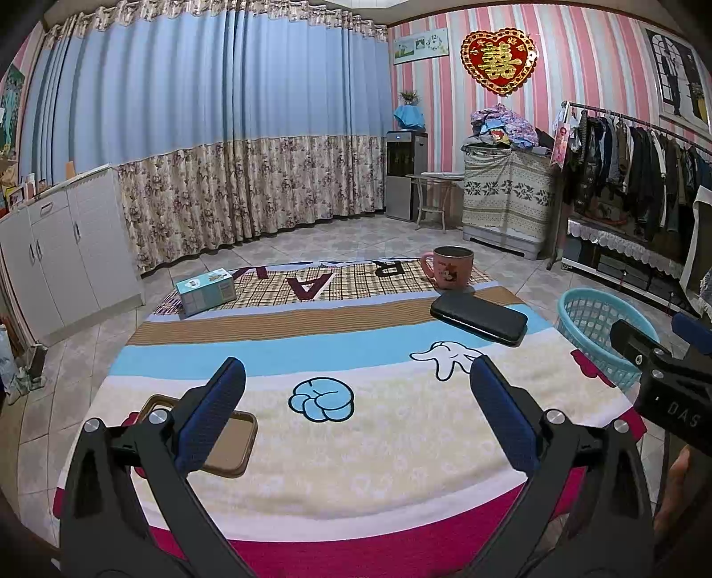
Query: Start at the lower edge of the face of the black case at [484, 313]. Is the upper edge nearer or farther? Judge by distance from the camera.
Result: farther
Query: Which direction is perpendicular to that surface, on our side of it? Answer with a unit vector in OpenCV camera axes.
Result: x=-0.06, y=-0.87, z=-0.49
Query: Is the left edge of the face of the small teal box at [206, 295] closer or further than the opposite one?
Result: closer
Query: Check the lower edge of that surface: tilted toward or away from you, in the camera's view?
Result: away
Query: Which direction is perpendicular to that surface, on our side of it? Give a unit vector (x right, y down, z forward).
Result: x=0.67, y=0.23, z=-0.71
